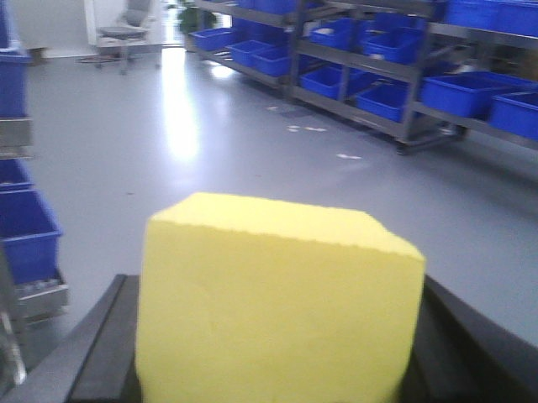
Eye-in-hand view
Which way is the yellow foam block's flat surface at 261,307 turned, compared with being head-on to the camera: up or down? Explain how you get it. Normal (right, down, forward): x=-0.01, y=0.19, z=-0.98
Result: down
